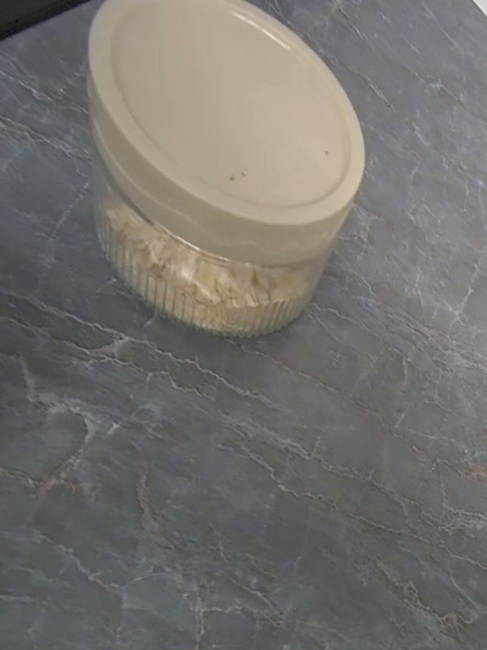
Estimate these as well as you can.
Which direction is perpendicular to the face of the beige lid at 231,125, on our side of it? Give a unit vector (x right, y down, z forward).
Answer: [0.20, -0.48, -0.85]
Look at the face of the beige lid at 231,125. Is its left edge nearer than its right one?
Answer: yep
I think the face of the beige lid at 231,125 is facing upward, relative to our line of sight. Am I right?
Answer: yep
